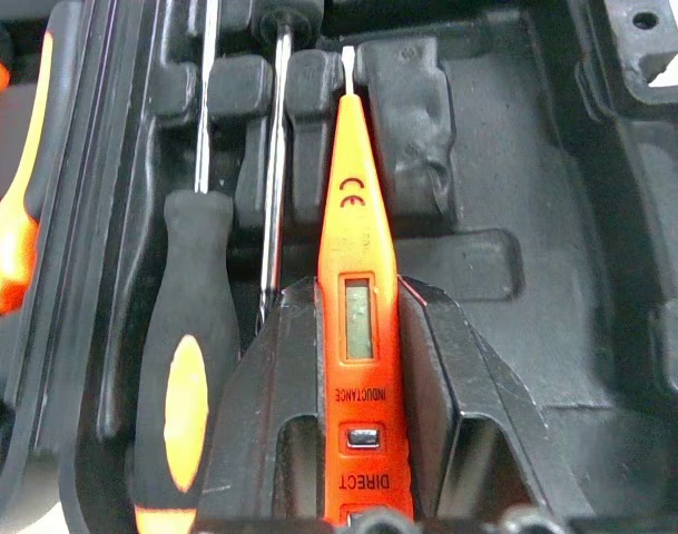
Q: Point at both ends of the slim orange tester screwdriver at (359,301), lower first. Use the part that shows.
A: (368,523) and (349,93)
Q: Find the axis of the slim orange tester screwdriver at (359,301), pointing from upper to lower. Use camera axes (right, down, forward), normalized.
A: (0.02, 0.93, -0.36)
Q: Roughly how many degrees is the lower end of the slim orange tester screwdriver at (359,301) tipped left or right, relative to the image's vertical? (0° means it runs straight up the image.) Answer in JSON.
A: {"direction": "right", "degrees": 2}
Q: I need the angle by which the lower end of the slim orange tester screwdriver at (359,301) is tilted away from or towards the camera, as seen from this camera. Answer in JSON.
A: {"direction": "towards", "degrees": 21}
